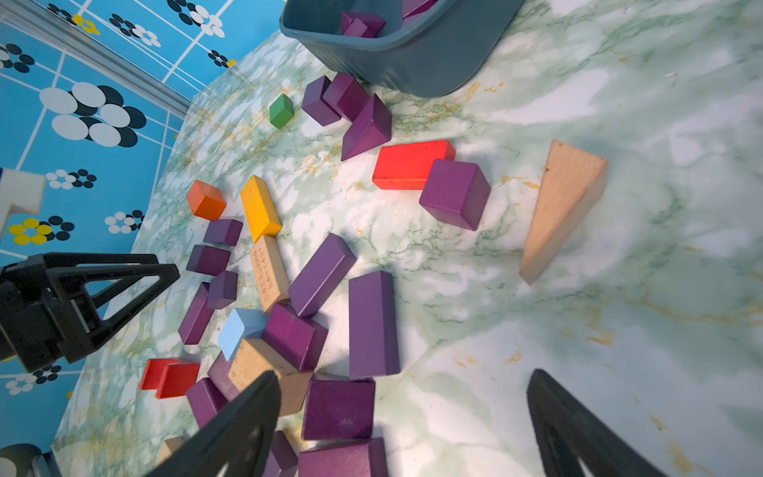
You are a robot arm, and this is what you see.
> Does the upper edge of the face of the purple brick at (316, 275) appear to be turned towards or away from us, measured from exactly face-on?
Away.
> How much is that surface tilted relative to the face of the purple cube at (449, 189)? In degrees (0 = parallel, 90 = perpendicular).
2°.
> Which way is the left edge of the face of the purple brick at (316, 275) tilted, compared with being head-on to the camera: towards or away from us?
Away.
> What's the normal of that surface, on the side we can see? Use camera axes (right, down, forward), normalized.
x=-0.54, y=-0.30, z=-0.79
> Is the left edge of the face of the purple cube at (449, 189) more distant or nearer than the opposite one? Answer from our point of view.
More distant.
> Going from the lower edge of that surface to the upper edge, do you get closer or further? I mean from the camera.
Further.
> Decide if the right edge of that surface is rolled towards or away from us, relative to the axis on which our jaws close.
Towards.
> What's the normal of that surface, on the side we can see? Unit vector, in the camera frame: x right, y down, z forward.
x=-0.56, y=-0.31, z=-0.77
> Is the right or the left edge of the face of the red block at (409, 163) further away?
Left.
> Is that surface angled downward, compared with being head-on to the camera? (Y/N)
N
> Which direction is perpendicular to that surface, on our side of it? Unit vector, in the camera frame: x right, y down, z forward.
x=-0.56, y=-0.28, z=-0.78
